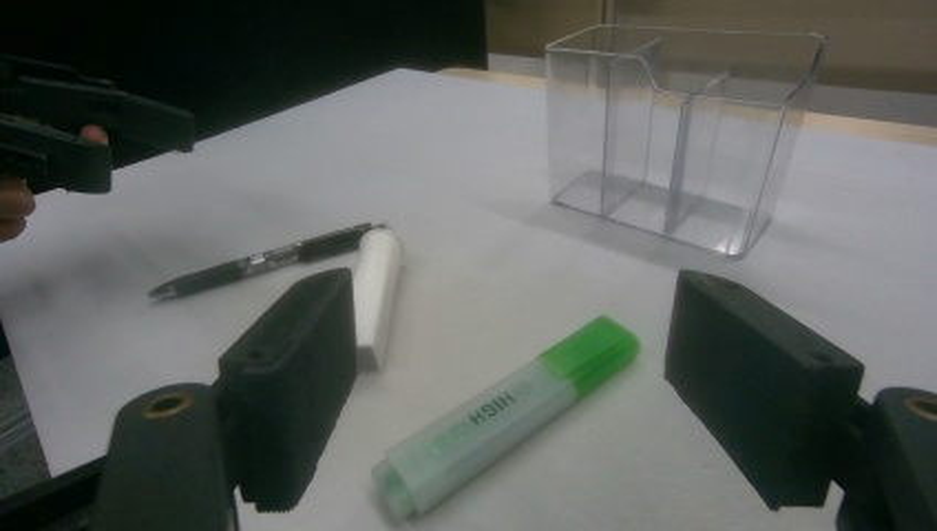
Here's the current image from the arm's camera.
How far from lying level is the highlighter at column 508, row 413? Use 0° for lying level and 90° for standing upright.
1 degree
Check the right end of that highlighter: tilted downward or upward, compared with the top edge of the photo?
upward
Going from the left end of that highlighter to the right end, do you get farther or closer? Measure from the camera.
farther
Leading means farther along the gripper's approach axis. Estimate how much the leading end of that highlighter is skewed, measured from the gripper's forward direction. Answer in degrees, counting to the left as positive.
-57
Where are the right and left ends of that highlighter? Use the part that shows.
column 631, row 328 and column 378, row 502
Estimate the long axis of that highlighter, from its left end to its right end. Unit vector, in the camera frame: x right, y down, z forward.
x=0.81, y=-0.40, z=0.44
